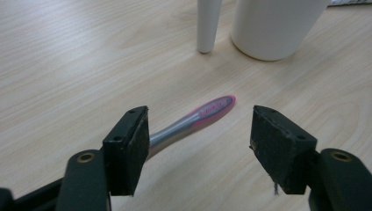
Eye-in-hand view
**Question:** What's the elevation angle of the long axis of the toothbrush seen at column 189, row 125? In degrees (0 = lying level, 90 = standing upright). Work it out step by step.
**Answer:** Ends: right column 236, row 98; left column 141, row 152
Axis, left to right (right, down, forward): (0.85, -0.45, 0.28)
Up: (0.02, -0.52, -0.86)
Result: 1°

